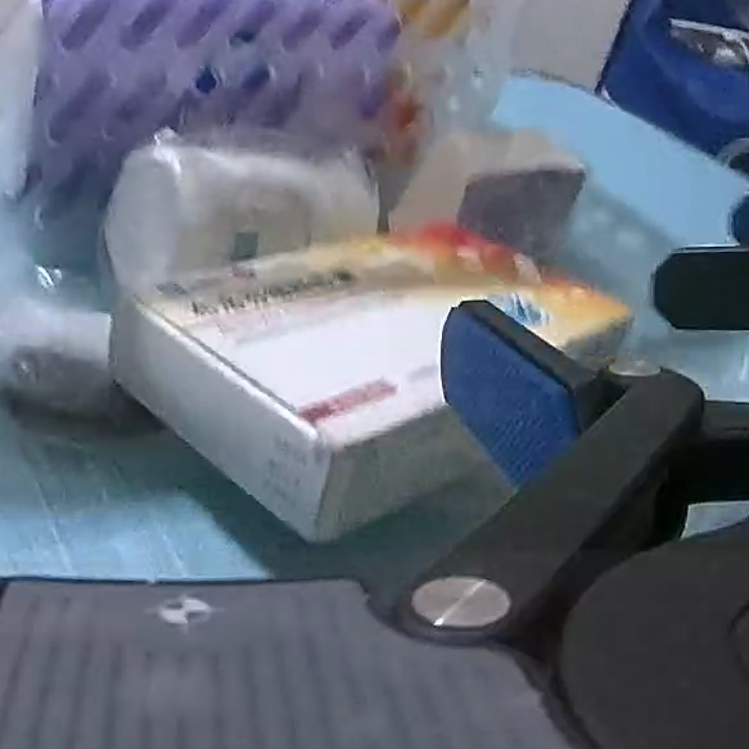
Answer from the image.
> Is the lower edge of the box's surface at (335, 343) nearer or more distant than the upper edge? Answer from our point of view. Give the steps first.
Normal (right, down, forward): [0.20, -0.84, -0.51]
Result: Nearer
